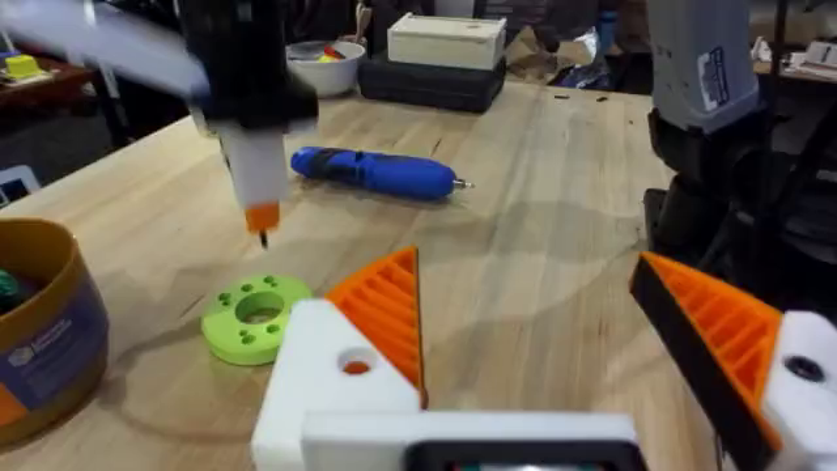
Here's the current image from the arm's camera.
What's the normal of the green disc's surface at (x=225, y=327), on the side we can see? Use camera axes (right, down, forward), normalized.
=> (0.00, -0.81, -0.58)
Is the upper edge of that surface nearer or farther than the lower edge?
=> farther
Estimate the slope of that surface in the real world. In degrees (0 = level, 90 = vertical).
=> 1°
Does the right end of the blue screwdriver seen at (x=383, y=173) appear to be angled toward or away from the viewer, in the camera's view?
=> toward
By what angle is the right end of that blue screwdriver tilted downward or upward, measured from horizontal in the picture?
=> down by 10°
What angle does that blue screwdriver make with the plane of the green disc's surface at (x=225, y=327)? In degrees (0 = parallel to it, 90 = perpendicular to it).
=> 1°
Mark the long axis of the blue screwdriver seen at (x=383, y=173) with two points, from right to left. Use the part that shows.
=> (x=472, y=188) and (x=291, y=158)
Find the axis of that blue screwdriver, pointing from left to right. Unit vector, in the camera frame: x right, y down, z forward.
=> (0.93, 0.19, -0.31)
